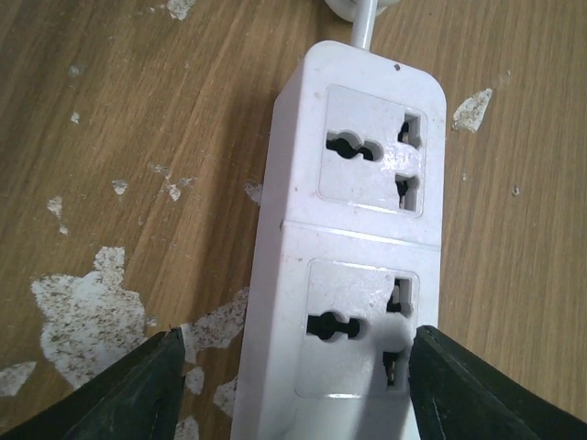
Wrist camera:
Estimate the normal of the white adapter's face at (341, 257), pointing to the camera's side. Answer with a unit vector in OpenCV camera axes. (0.30, -0.14, -0.94)
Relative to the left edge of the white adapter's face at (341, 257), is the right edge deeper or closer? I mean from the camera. deeper
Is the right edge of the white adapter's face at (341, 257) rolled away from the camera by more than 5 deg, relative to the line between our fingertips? yes
